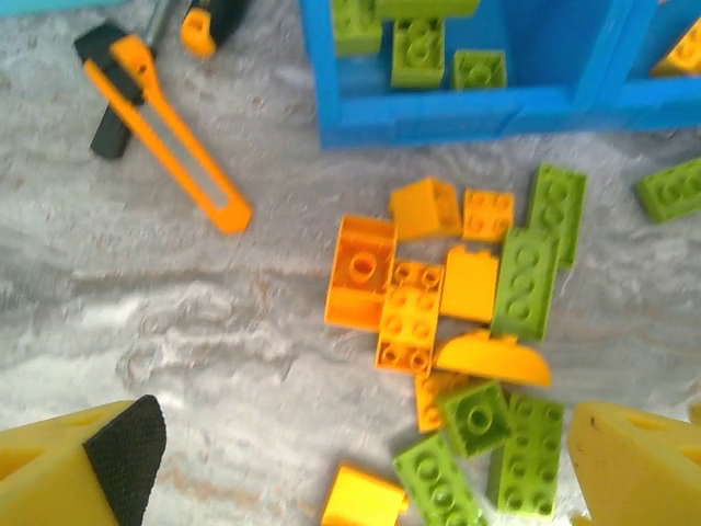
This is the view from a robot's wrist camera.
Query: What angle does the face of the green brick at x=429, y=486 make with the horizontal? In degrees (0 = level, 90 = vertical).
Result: 4°
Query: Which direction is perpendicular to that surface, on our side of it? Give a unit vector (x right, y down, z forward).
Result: (-0.05, -0.15, -0.99)
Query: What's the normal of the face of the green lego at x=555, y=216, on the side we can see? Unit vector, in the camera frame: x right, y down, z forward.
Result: (0.04, -0.16, -0.99)
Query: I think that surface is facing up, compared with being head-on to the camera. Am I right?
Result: Yep
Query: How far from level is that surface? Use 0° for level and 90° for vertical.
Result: 1°
